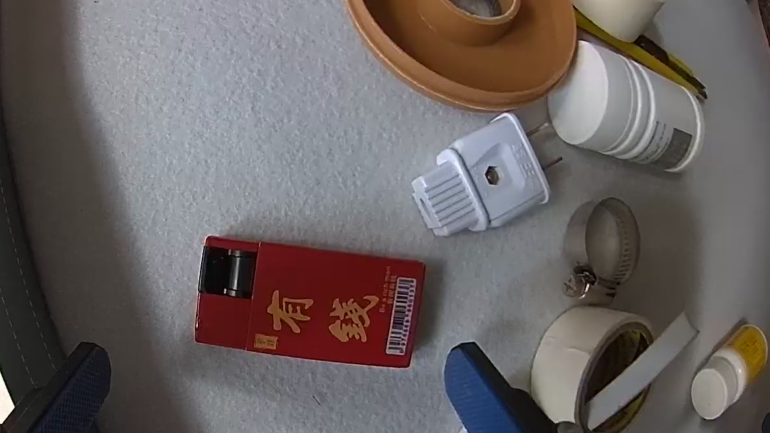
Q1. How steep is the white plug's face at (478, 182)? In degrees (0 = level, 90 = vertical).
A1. 7 degrees.

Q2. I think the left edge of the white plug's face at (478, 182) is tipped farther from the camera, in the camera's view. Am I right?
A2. No.

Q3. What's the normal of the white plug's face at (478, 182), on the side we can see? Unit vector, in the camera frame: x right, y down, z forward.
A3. x=0.12, y=-0.02, z=-0.99

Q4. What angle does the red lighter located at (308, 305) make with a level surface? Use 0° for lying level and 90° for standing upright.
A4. 0 degrees.

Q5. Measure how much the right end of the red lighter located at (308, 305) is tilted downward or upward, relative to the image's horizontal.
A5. 8 degrees downward.

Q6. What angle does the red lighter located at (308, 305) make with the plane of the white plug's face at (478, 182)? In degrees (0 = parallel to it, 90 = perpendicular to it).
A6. 5 degrees.

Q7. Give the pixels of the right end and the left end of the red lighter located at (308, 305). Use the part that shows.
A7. (419, 320) and (197, 287)

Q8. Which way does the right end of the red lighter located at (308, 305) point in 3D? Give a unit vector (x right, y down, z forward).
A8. x=0.97, y=0.15, z=0.21

